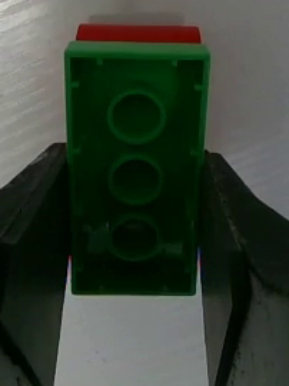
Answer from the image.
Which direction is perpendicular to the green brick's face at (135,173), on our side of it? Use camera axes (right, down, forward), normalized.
x=0.01, y=0.41, z=-0.91

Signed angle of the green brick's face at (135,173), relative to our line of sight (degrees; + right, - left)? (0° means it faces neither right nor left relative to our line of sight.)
-1

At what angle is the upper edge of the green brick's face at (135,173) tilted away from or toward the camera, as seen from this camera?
22 degrees toward

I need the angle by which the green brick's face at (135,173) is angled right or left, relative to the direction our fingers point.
3 degrees right

